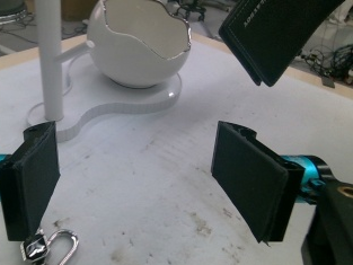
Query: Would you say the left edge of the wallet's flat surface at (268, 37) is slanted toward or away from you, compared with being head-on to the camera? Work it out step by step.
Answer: Normal (right, down, forward): (0.29, 0.35, -0.89)
Result: toward me
